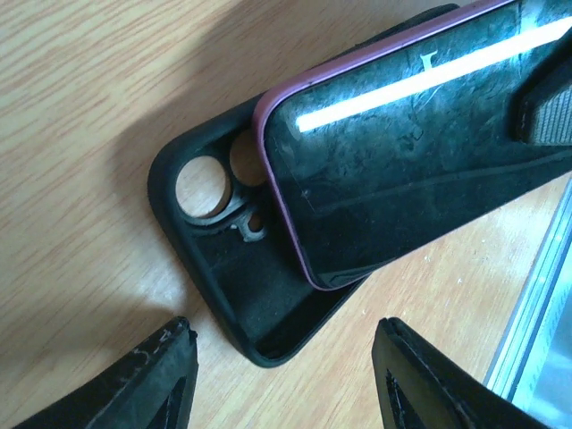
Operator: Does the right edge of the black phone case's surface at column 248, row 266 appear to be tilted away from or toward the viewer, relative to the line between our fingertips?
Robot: Away
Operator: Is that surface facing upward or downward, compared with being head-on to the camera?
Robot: Down
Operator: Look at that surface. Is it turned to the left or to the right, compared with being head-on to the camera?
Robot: Right
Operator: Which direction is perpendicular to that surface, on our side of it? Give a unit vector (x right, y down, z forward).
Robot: (0.64, 0.14, -0.76)
